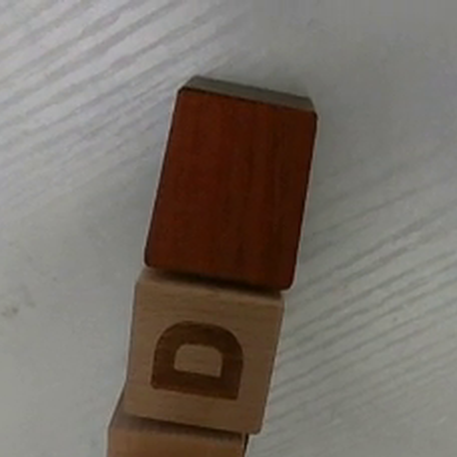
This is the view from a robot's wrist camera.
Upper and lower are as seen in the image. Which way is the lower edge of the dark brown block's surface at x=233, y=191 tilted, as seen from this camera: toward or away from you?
toward me

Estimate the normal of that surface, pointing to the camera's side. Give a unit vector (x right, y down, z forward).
(0.11, -0.51, -0.86)

